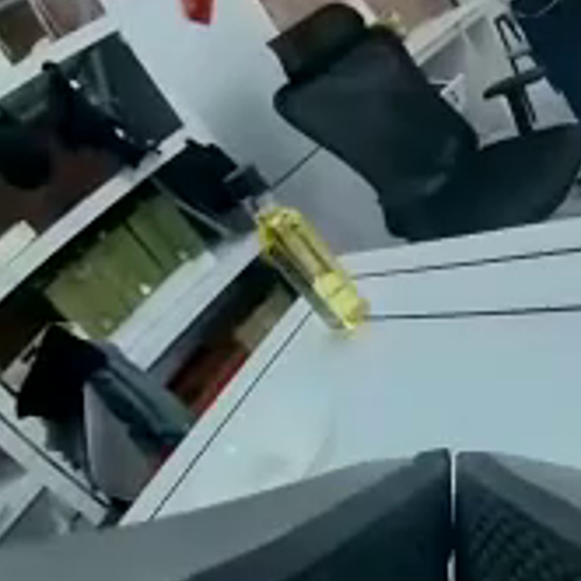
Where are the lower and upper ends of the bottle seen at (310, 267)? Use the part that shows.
(358, 324) and (263, 209)
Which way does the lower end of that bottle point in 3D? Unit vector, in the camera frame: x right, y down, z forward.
(0.63, 0.73, 0.27)
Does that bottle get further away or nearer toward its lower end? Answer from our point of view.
Further away.
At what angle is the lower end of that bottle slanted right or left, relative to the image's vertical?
Right by 40°.
